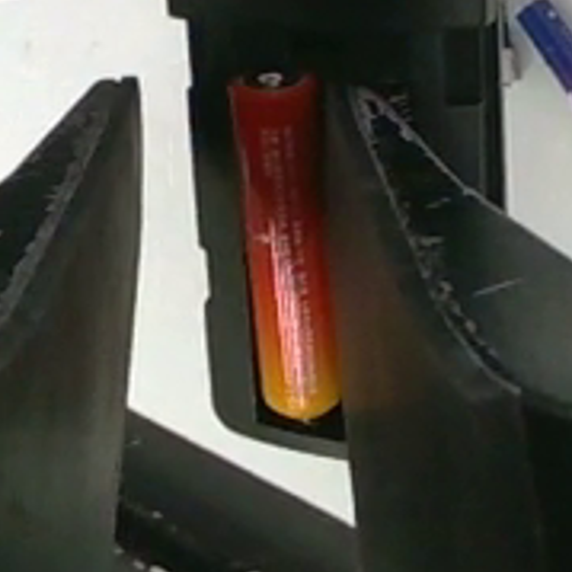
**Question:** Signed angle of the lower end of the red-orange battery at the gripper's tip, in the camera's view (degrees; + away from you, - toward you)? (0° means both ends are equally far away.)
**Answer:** 25

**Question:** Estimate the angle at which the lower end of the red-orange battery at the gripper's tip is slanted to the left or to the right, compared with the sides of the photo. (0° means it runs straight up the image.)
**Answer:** Right by 5°

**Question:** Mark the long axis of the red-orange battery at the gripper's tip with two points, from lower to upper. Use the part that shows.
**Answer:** <304, 422> and <272, 71>

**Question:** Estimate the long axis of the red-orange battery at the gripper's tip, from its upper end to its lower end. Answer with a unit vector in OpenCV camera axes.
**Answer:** [0.08, 0.89, 0.45]

